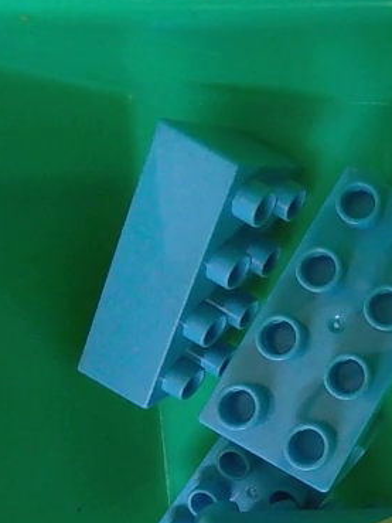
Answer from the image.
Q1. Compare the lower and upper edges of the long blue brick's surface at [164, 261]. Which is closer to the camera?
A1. upper

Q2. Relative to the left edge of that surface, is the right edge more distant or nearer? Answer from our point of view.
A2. nearer

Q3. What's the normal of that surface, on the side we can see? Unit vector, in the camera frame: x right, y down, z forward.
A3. [-0.49, 0.13, -0.86]

